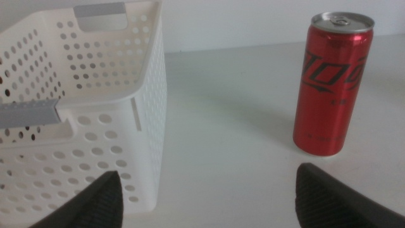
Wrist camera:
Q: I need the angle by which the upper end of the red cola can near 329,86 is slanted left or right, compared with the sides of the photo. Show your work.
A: Ends: upper 344,12; lower 315,155
Result: 11° right
